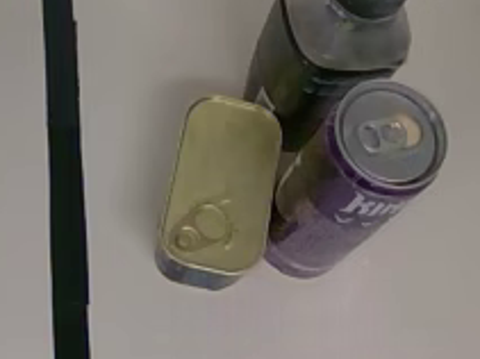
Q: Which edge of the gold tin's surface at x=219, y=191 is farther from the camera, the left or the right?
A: The right edge.
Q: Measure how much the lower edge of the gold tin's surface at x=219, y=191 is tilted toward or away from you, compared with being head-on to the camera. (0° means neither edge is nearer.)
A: 18° toward me.
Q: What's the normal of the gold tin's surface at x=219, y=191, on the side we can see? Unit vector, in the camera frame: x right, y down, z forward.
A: (0.18, -0.33, -0.93)
